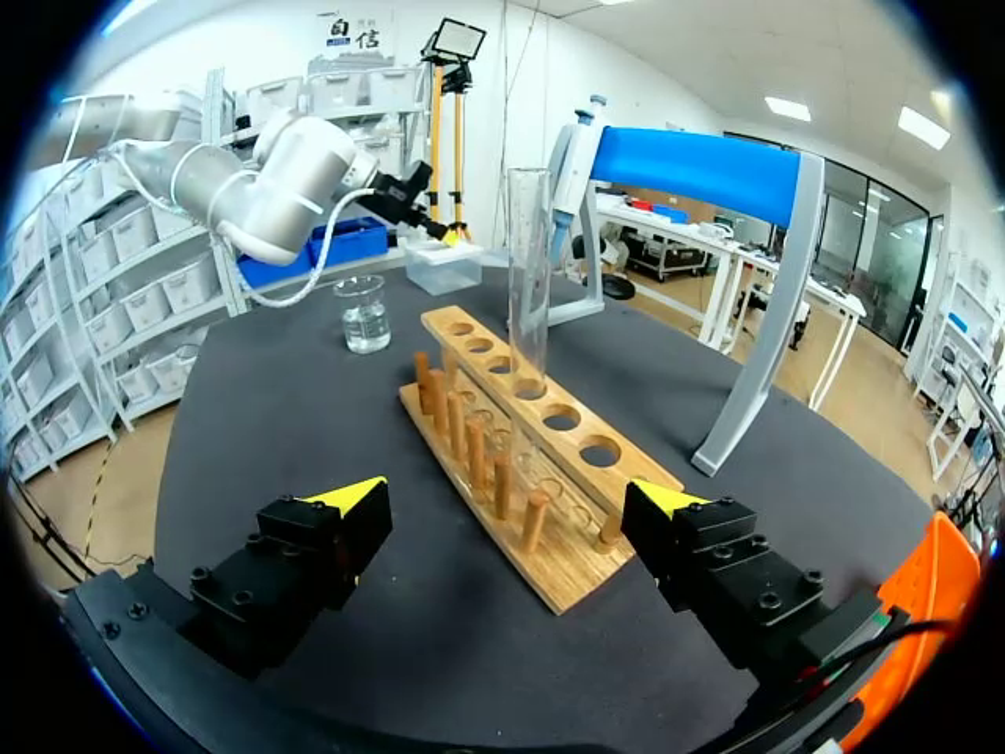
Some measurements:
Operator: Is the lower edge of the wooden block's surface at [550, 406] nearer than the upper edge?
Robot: yes
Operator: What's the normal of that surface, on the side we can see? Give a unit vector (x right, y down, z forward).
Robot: x=-0.03, y=-0.79, z=-0.61
